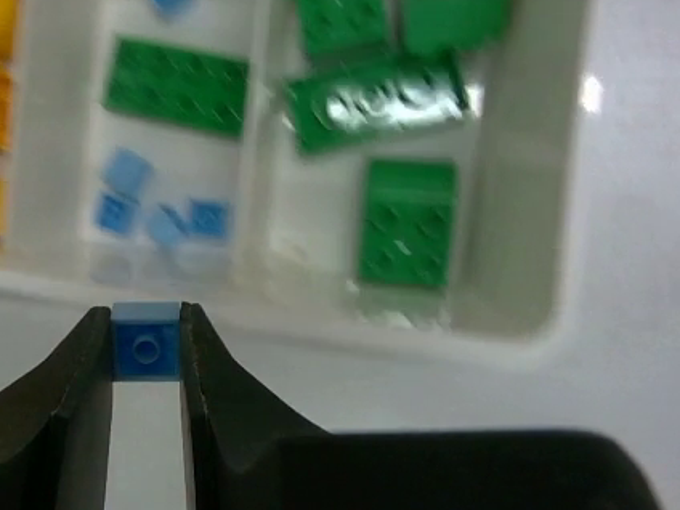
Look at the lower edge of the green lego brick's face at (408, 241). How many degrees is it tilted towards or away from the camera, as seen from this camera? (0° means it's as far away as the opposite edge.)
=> 2° towards the camera
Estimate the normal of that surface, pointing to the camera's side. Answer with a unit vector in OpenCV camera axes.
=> (-0.04, -0.01, -1.00)
